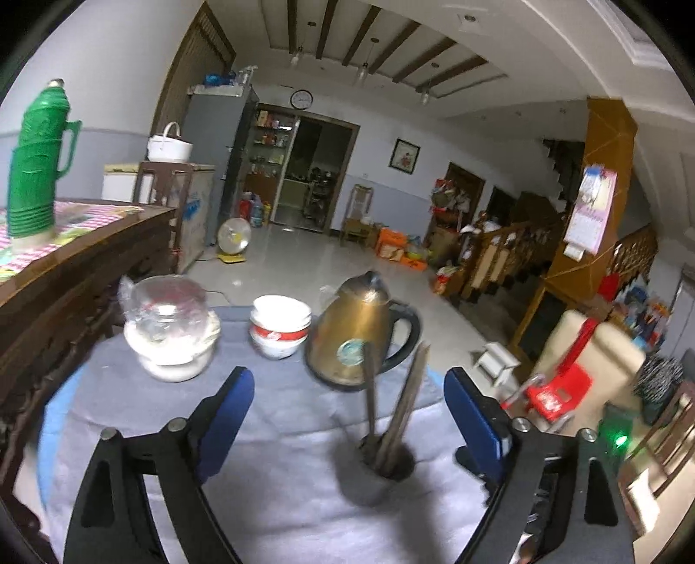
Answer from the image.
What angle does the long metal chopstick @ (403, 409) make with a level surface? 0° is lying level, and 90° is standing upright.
56°
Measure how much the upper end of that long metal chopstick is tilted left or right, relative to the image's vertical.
Right by 19°
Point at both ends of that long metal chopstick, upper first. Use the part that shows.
(424, 343) and (378, 474)
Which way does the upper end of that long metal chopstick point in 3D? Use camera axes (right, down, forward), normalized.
(0.31, -0.92, 0.25)
